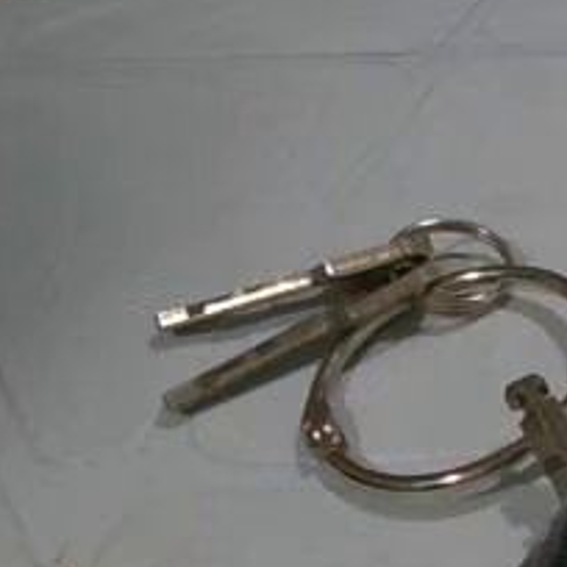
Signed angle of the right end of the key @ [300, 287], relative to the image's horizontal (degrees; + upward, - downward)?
17
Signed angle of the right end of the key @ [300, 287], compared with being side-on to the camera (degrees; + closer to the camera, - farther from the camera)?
15
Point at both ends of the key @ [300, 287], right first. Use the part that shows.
[431, 247] and [158, 330]
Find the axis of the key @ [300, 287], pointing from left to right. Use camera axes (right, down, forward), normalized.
x=0.91, y=-0.31, z=-0.27
